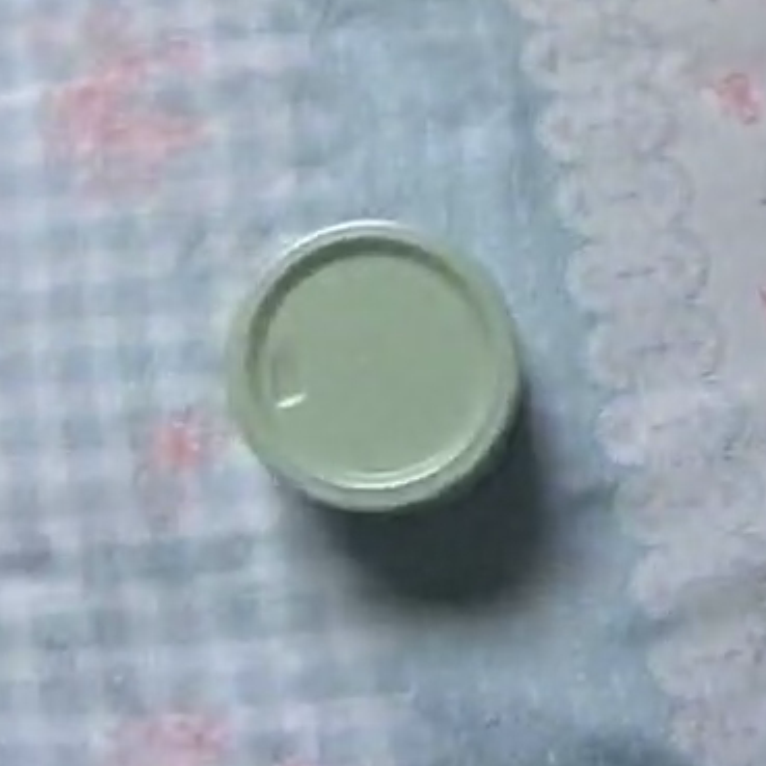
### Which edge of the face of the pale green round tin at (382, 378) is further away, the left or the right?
left

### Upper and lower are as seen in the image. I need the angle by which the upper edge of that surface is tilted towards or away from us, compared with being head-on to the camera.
away by 8 deg

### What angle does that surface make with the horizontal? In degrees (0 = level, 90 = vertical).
3 deg

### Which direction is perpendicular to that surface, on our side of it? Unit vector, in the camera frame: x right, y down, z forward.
[-0.15, -0.14, -0.98]

